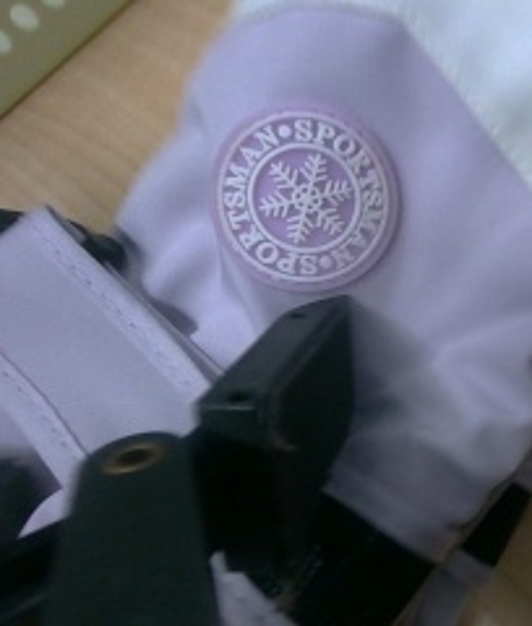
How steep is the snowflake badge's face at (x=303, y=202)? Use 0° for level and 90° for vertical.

24°

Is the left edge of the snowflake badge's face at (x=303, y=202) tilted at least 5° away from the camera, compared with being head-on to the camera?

yes

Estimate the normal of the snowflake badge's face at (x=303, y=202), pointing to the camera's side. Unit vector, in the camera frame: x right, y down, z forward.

x=-0.42, y=-0.06, z=-0.90

